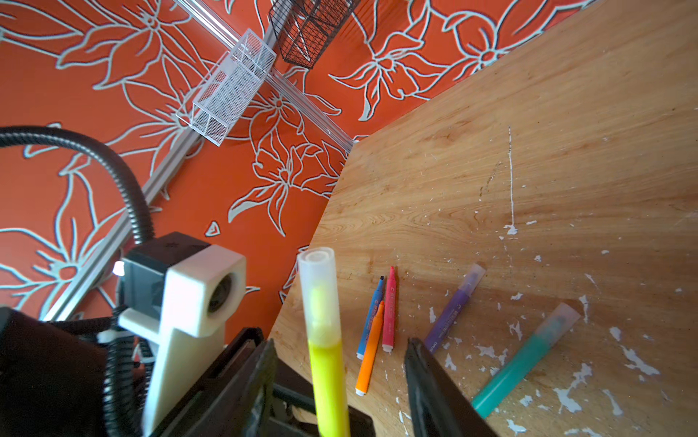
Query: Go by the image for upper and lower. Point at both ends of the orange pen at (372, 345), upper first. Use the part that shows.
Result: (383, 301) and (359, 395)
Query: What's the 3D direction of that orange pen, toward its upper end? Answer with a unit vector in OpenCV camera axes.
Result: x=0.32, y=-0.86, z=0.40
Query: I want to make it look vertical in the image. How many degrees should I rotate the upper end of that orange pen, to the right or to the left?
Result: turn it left by 14°
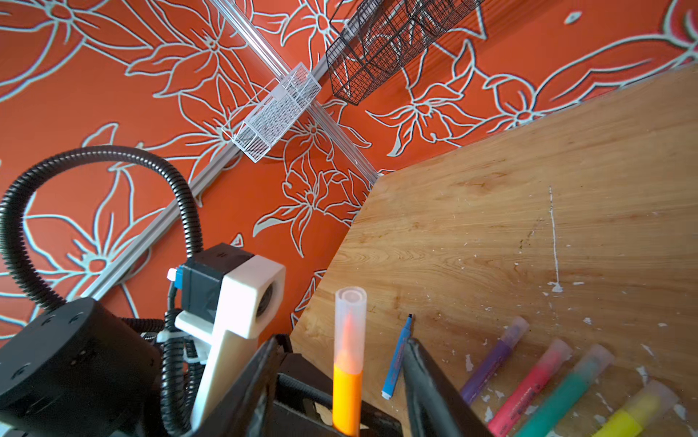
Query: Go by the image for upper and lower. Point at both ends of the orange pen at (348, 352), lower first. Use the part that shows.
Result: (345, 435) and (351, 286)
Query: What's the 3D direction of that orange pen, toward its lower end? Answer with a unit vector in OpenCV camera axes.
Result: x=-0.04, y=0.97, z=0.24
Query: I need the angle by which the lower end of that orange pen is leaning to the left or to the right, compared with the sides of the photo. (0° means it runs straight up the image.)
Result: left by 3°
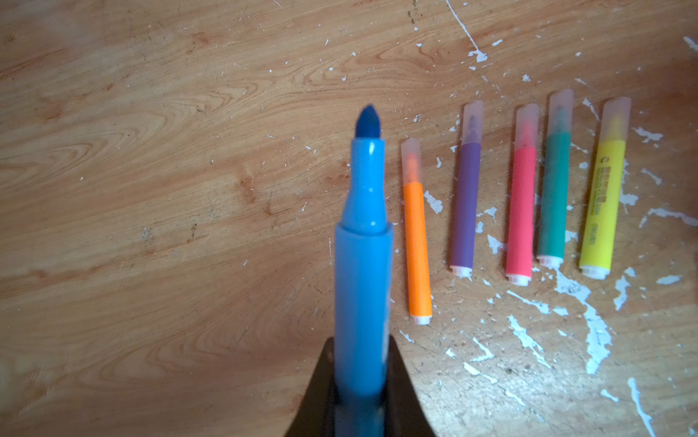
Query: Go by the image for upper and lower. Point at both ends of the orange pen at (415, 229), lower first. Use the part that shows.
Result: (421, 324) and (410, 138)
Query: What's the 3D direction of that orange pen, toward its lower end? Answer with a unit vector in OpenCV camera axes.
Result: x=0.00, y=0.98, z=-0.20
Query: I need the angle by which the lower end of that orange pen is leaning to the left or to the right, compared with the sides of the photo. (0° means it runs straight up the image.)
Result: right by 3°
